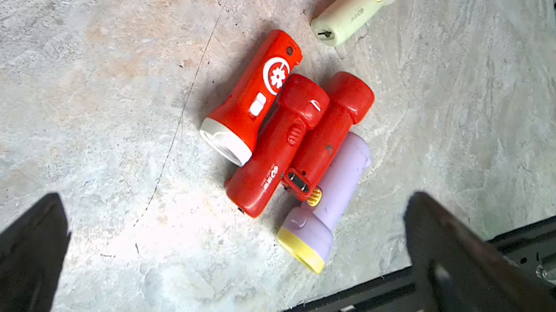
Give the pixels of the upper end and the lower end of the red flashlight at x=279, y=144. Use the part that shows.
x=313, y=82 and x=242, y=211
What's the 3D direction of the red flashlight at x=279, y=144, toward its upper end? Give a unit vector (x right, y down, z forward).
x=0.53, y=-0.84, z=0.07
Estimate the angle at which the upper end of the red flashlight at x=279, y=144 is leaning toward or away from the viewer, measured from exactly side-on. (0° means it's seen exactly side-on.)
6° away
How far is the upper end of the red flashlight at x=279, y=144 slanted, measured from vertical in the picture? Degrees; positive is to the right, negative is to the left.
29
